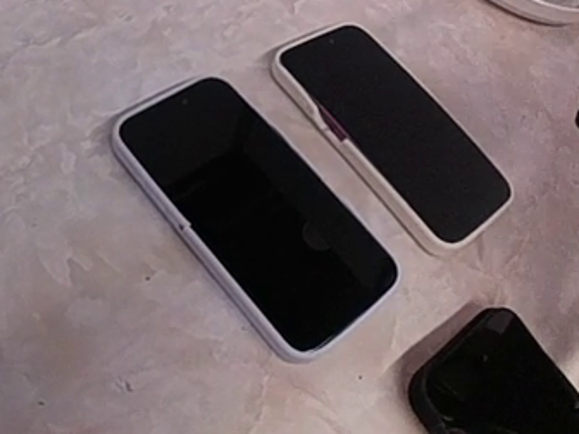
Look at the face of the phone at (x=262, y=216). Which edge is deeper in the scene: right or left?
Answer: Right.
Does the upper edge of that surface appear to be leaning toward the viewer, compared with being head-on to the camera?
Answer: No.
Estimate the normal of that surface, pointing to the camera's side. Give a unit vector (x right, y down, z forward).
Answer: x=0.25, y=-0.48, z=-0.84
